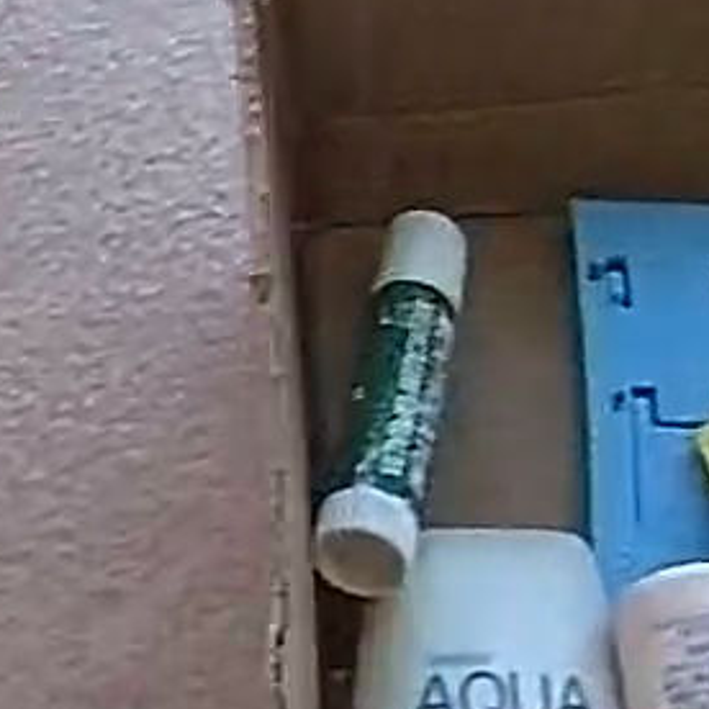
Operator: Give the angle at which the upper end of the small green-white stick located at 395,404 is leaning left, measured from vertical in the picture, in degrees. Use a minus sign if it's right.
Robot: -12
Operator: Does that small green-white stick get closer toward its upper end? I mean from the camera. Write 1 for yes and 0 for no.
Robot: 0
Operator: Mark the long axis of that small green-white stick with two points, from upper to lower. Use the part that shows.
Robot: 432,211 and 349,595
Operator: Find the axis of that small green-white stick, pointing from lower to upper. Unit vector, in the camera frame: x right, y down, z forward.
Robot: (0.18, -0.70, 0.69)
